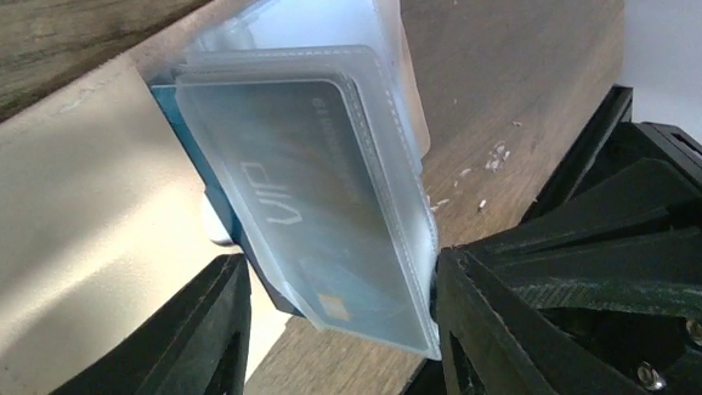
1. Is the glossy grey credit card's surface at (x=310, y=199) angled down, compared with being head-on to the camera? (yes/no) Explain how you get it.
Normal (right, down, forward): (-0.41, 0.68, -0.61)
Result: Yes.
